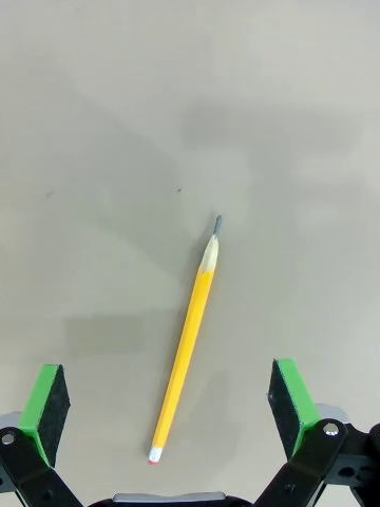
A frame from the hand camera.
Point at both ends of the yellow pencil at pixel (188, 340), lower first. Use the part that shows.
(152, 463) and (220, 216)
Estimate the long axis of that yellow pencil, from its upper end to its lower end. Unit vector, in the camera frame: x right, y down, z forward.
(-0.22, 0.93, 0.28)
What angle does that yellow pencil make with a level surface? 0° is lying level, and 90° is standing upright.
0 deg.
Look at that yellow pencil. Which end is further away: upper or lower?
Lower.
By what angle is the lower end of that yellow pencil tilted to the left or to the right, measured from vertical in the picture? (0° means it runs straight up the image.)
15 deg left.
